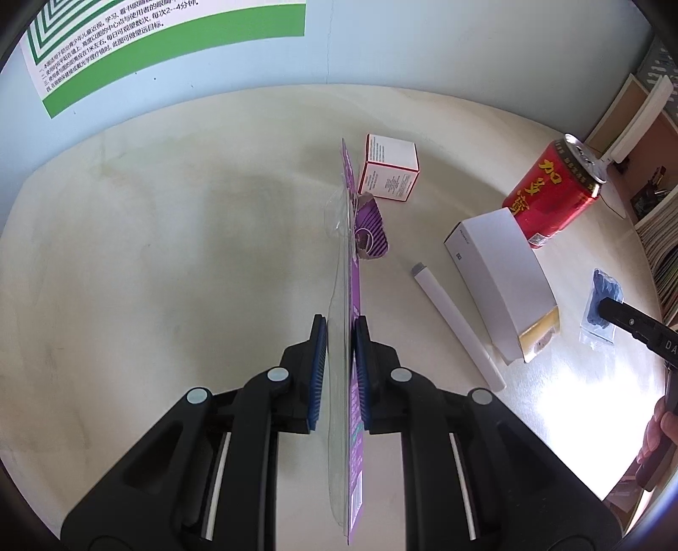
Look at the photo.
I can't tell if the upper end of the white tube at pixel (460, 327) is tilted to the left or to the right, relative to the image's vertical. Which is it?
Left

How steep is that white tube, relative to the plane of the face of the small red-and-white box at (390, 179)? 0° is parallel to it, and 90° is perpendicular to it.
50 degrees

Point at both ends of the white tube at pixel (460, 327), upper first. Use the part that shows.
(415, 264) and (500, 390)

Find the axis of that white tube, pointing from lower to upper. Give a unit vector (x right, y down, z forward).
(-0.55, -0.80, 0.25)

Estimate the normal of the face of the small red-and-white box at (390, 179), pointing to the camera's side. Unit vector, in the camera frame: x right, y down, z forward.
(-0.11, 0.89, -0.45)

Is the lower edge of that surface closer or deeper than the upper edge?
Deeper

